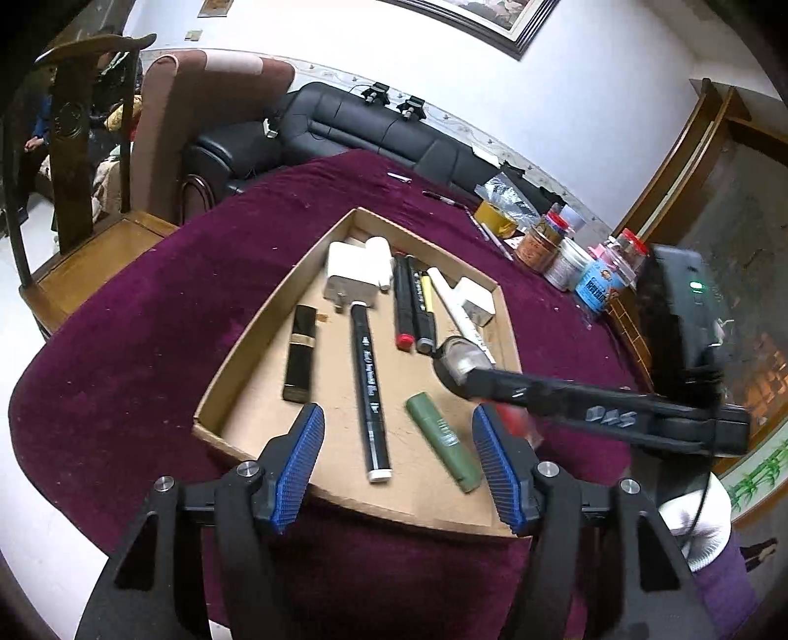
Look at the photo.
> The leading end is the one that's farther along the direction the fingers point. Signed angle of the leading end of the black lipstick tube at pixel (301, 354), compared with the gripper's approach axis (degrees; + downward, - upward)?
-34
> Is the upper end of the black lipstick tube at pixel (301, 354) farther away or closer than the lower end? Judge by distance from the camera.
Farther away
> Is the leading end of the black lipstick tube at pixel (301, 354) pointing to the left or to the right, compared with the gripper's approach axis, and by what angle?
7° to the left
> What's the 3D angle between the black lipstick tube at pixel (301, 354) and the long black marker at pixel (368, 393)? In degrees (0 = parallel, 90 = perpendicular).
4°
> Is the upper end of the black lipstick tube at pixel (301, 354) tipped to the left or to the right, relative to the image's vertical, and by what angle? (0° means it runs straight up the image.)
6° to the right
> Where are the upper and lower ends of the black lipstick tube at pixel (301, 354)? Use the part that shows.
(307, 305) and (297, 403)
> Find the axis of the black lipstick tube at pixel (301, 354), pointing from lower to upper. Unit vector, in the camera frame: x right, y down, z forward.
[-0.10, -0.73, 0.68]
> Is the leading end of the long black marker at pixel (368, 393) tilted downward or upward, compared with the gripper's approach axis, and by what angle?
36° upward
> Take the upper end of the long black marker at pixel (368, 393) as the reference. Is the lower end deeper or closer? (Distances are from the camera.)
Closer
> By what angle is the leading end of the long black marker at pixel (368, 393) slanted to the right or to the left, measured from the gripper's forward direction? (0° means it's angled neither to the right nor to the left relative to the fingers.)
11° to the left
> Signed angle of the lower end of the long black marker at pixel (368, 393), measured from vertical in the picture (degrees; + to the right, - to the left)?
7
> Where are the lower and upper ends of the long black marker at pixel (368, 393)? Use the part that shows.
(380, 484) and (357, 300)
